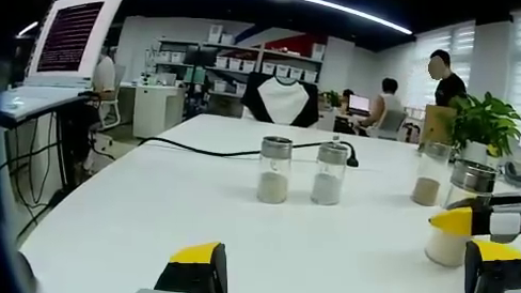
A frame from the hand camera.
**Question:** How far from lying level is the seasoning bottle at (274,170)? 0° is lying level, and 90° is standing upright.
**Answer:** 89 degrees

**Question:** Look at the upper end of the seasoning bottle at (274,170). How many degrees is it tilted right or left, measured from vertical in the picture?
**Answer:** 7 degrees right

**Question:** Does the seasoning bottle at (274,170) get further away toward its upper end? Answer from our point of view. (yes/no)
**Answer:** no

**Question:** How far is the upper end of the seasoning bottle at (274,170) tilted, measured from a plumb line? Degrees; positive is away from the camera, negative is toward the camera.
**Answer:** 1

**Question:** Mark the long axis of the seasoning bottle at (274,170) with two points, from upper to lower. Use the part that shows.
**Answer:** (279,137) and (271,203)

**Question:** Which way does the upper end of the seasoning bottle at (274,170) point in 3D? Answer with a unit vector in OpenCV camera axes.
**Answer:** x=0.13, y=-0.96, z=-0.23

